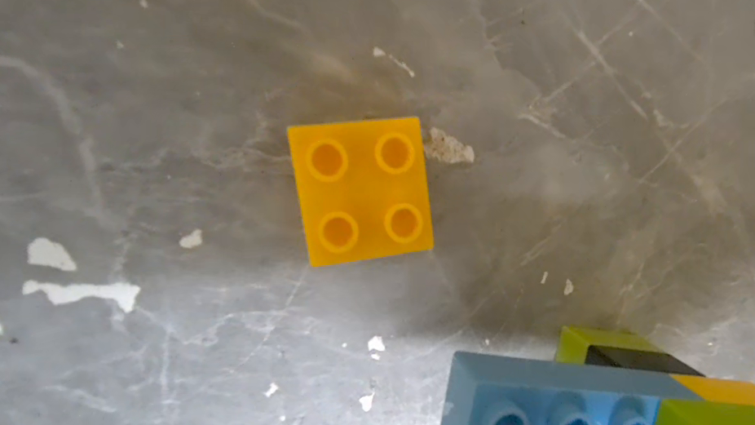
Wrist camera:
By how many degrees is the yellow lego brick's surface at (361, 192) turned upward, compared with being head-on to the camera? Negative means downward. -3
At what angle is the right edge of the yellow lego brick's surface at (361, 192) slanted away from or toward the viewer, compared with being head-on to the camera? away from the viewer by 6 deg
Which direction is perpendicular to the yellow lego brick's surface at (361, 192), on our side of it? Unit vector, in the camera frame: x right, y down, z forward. [0.12, 0.09, -0.99]
